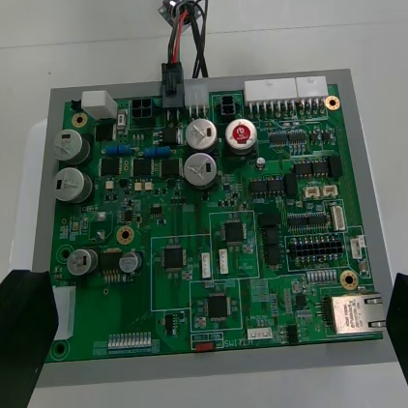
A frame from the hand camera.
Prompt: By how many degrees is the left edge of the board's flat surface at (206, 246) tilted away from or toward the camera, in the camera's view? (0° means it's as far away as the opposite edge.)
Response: 4 degrees away

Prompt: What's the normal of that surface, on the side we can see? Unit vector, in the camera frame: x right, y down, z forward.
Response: x=-0.08, y=-0.09, z=-0.99

